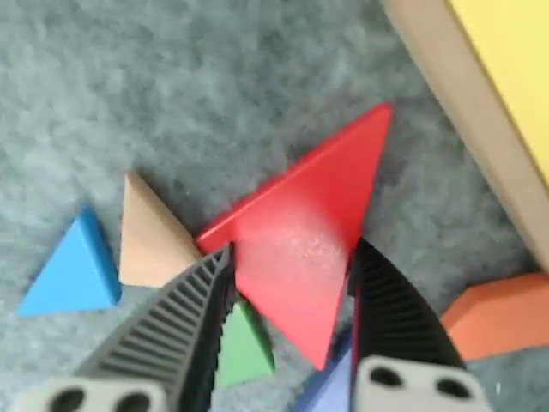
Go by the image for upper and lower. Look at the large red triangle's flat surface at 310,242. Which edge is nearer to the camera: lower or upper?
The upper edge

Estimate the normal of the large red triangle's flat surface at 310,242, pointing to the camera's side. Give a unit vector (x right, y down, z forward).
(-0.02, 0.48, -0.88)

